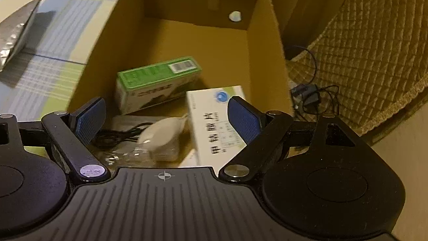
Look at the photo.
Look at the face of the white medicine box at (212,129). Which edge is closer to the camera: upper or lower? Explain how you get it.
Normal (right, down, forward): [0.15, -0.42, -0.89]
Result: lower
